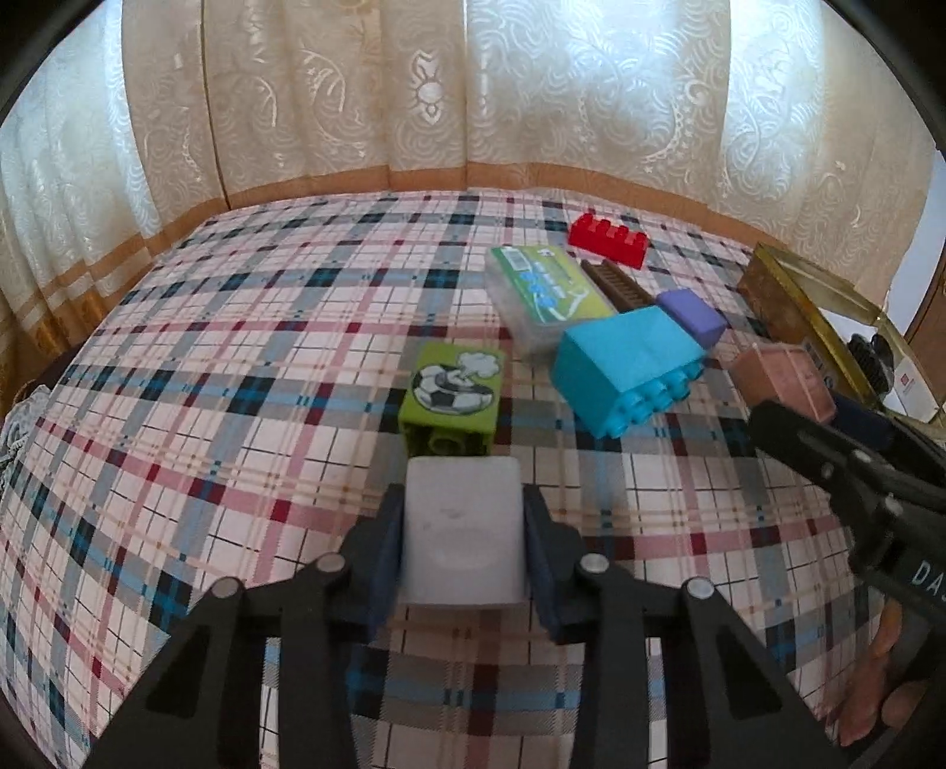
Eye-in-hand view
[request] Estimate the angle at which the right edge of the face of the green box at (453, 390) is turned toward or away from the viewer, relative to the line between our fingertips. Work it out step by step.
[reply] Normal (right, down, forward): (0.01, -0.64, -0.77)
Line between the fingertips: (1.00, 0.01, 0.04)
Result: toward by 2 deg
